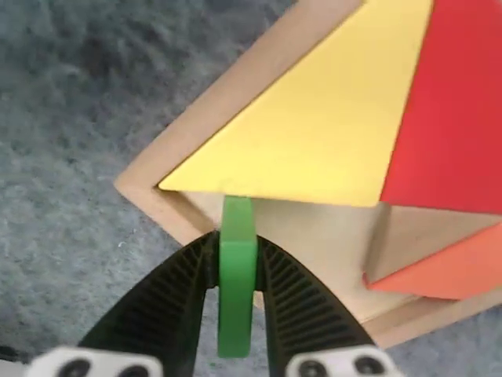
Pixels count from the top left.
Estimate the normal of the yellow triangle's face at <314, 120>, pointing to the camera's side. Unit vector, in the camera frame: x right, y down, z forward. x=-0.08, y=0.52, z=-0.85
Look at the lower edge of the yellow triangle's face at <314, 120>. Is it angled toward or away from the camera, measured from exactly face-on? away
